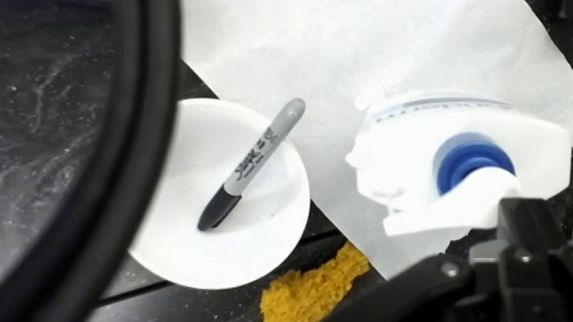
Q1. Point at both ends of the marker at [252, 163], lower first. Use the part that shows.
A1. [200, 230] and [302, 99]

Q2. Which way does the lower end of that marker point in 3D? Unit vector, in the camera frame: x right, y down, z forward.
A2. [-0.46, 0.58, 0.67]

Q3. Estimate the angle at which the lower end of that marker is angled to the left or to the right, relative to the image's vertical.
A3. left by 38°

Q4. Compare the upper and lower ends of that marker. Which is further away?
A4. lower

